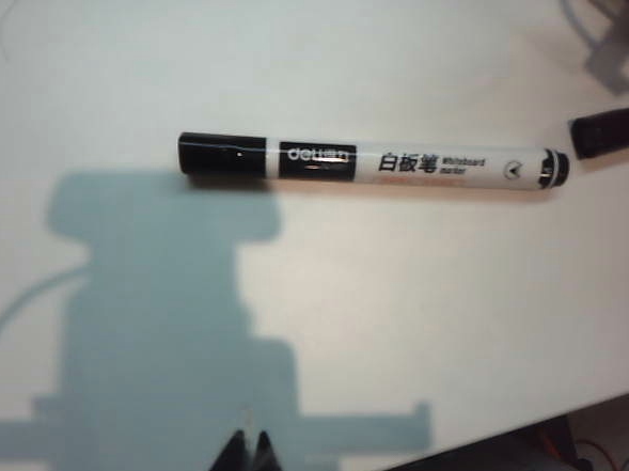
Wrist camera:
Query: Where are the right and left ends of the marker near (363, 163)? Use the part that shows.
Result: (568, 172) and (178, 154)
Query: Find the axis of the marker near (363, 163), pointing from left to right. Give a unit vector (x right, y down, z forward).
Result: [0.99, 0.04, 0.09]
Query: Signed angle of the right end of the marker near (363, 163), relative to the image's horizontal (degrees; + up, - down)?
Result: -3
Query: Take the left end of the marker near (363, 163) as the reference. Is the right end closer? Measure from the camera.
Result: no
